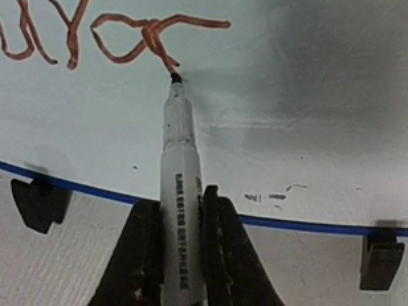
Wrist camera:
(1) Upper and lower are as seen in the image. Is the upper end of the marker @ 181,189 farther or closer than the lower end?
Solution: Farther.
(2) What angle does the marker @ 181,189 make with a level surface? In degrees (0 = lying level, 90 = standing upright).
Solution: 37 degrees.
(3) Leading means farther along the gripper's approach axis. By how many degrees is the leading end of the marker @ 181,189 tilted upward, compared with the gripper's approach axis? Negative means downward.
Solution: -5
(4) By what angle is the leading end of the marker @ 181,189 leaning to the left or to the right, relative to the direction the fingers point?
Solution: 1 degree left.
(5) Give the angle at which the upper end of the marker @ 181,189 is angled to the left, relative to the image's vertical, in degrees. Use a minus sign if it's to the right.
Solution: 2
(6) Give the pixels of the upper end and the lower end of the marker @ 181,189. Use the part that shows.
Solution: 177,73 and 185,305
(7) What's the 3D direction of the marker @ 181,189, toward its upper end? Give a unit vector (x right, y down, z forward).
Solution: (-0.07, -0.67, 0.74)
